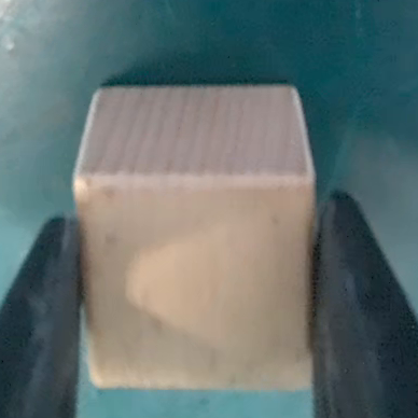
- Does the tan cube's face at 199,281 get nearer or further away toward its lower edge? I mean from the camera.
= Further away
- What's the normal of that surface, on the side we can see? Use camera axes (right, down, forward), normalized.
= x=0.01, y=0.55, z=-0.84
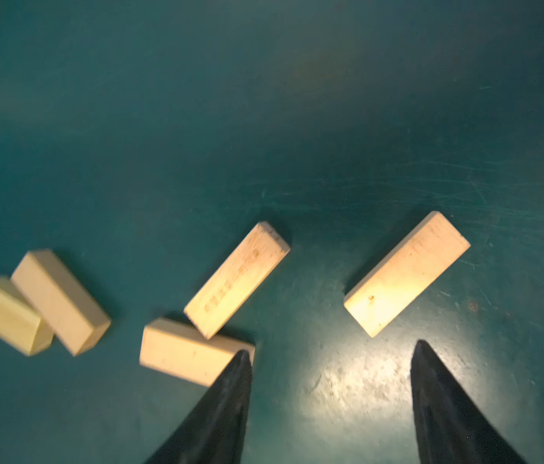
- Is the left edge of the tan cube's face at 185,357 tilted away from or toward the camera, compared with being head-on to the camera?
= Away from the camera
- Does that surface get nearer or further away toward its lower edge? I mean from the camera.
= Further away
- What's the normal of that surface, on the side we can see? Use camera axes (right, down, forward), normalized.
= x=-0.32, y=0.07, z=-0.94
